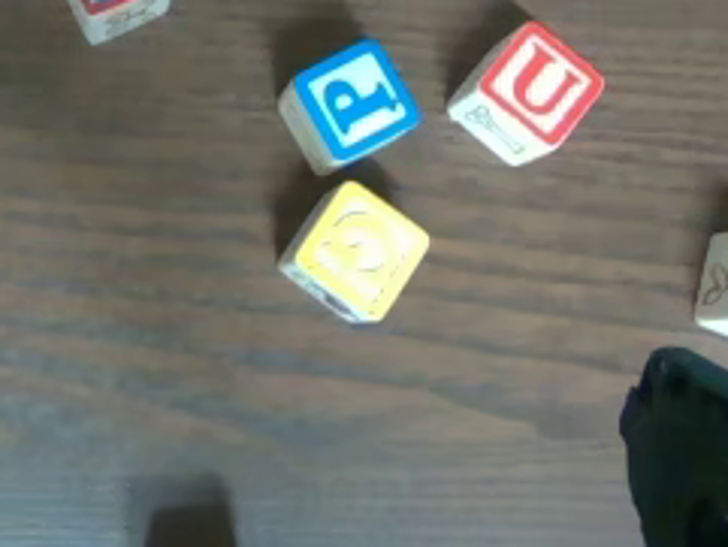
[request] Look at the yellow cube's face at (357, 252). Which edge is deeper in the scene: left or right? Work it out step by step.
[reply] Normal (right, down, forward): x=0.26, y=-0.05, z=-0.97
Result: right
